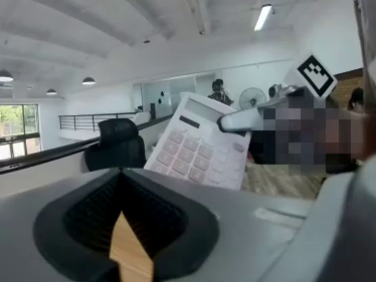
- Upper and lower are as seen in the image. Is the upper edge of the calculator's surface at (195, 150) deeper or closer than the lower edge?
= deeper
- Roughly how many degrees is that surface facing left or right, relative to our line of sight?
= right by 18°
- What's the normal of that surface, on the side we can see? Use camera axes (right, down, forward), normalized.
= (0.24, -0.44, -0.87)
